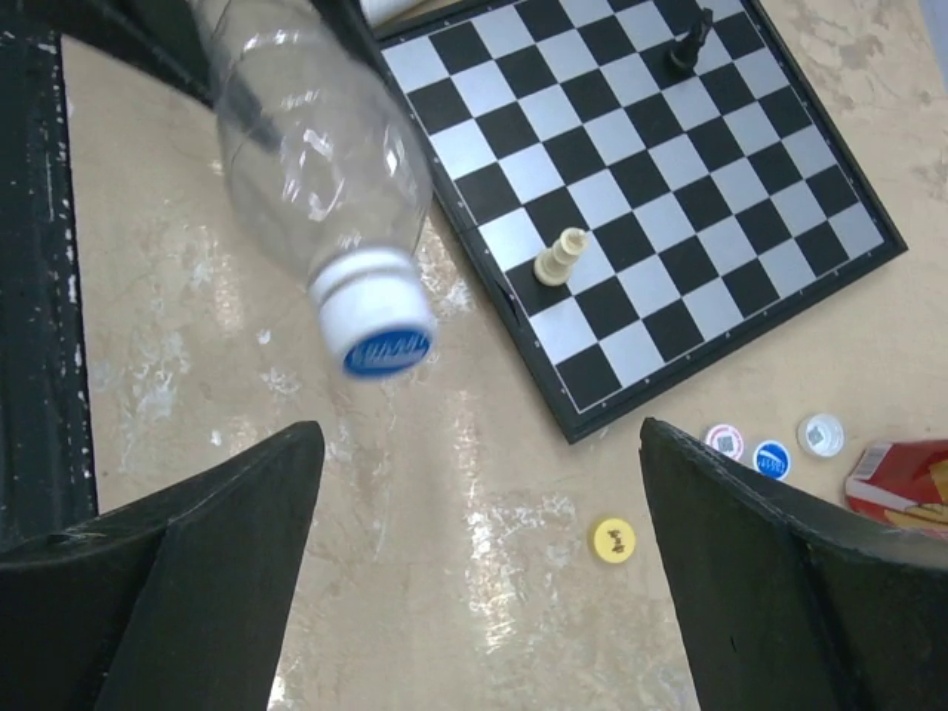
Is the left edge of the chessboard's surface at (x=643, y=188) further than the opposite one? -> no
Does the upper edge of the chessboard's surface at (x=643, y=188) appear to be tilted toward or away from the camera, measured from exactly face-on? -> away
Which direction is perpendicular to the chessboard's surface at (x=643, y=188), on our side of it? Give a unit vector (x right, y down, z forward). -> [0.14, -0.18, -0.97]
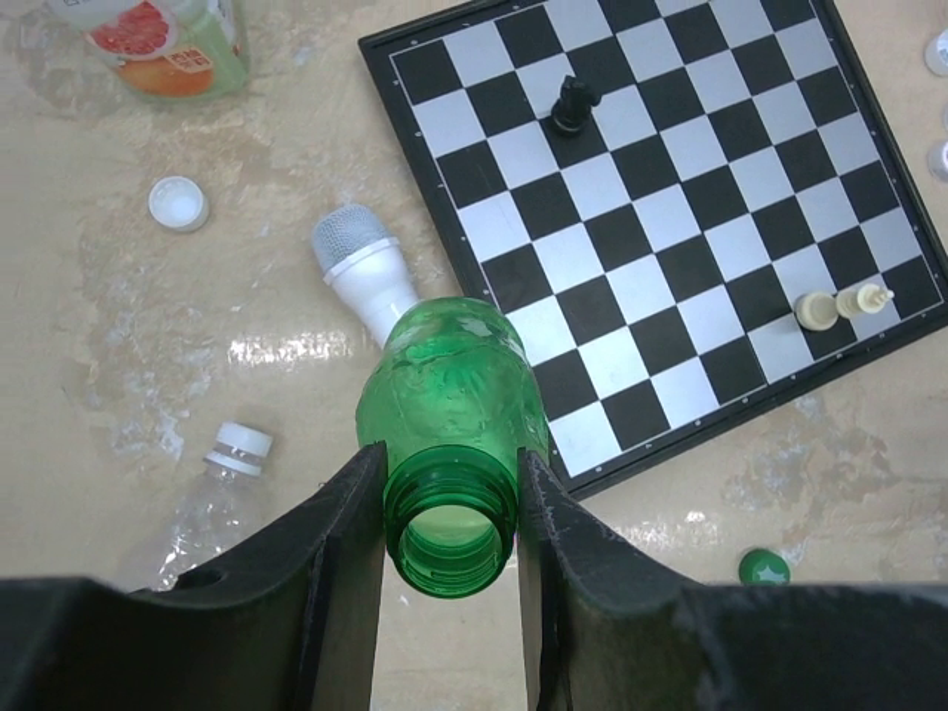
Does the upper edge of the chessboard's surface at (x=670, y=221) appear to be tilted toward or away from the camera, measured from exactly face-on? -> away
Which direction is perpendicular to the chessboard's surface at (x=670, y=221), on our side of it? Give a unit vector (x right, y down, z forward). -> [0.09, -0.08, -0.99]
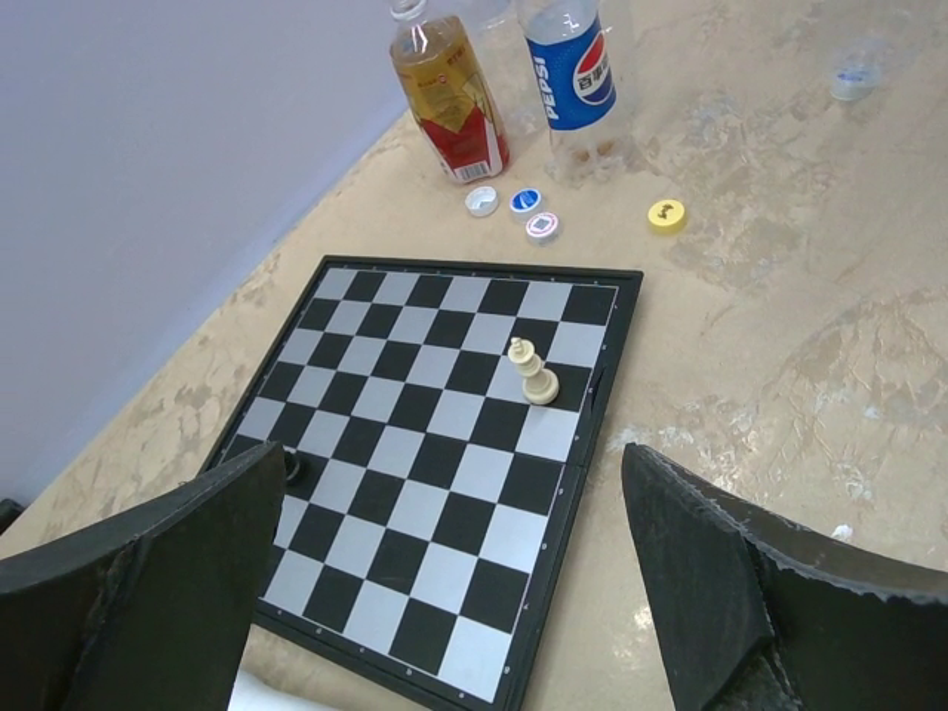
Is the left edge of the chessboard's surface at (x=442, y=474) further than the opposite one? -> yes
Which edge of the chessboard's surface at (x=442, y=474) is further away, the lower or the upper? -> upper
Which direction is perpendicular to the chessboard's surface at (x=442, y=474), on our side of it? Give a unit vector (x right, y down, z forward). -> [-0.35, -0.53, -0.77]
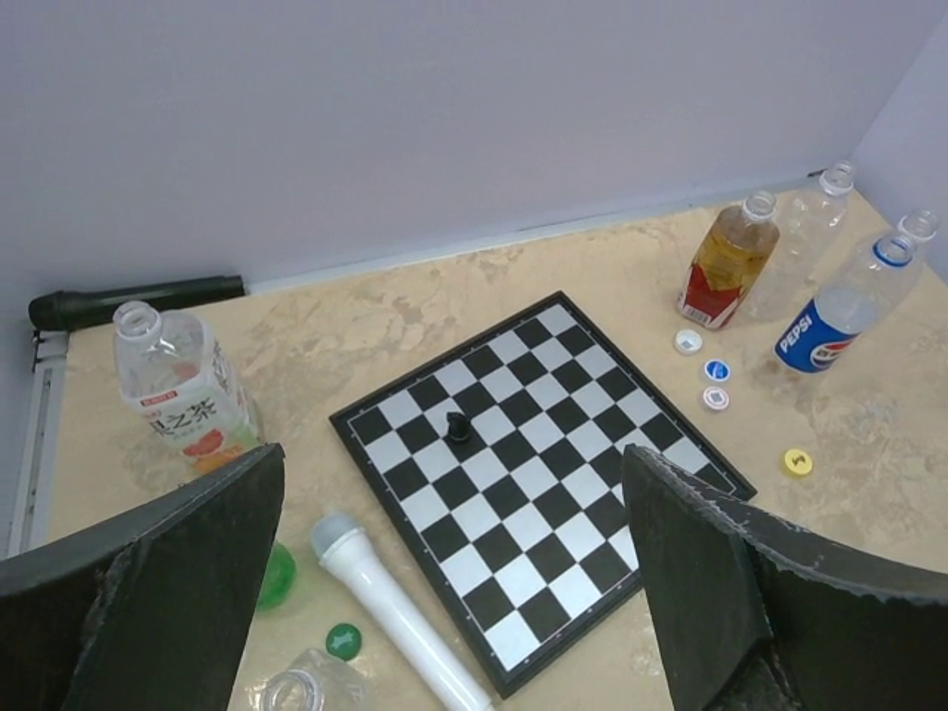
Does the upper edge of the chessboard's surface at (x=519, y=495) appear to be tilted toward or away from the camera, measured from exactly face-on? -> away
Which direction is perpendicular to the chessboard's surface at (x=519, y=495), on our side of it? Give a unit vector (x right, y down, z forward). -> [0.01, -0.56, -0.83]
